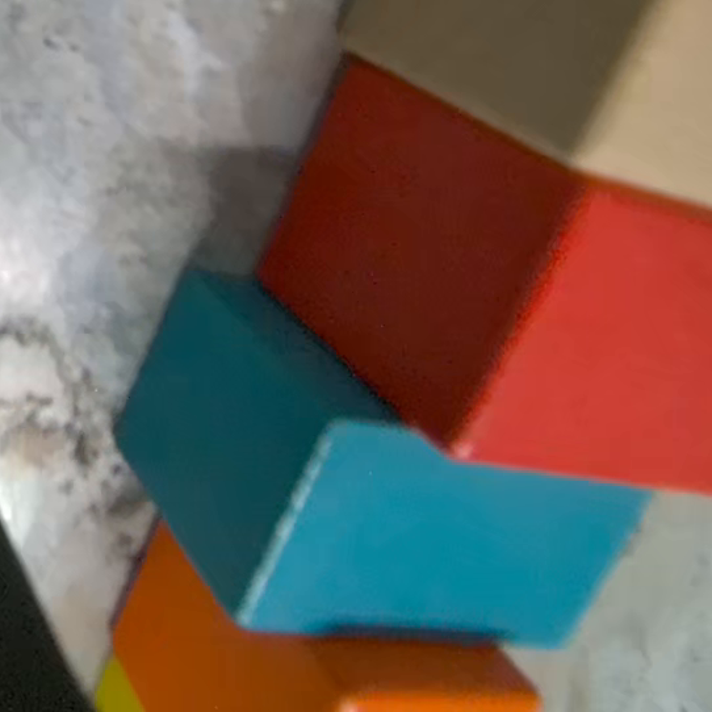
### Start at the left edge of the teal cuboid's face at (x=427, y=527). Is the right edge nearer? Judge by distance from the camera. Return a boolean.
False

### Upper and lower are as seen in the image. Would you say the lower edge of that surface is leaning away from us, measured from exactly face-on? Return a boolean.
True

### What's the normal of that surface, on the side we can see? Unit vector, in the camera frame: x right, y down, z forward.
[0.60, 0.57, -0.56]

